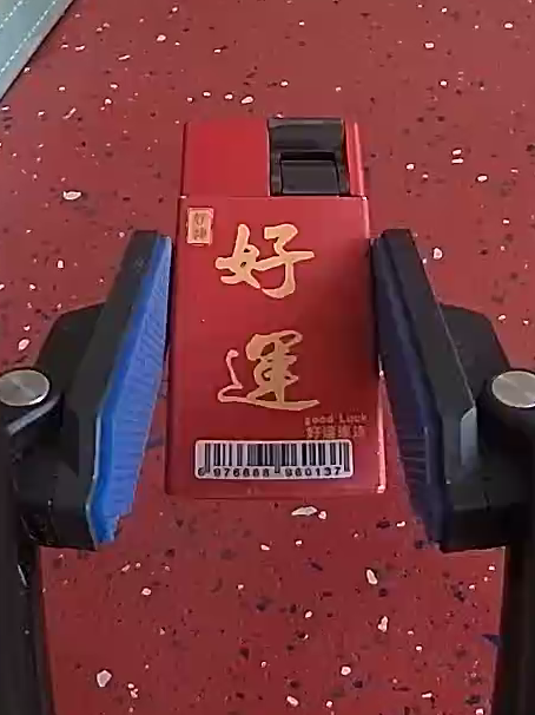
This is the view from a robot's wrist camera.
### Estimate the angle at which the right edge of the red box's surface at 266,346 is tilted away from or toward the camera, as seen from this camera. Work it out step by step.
Normal (right, down, forward): [-0.02, -0.24, -0.97]
Result: 1° toward

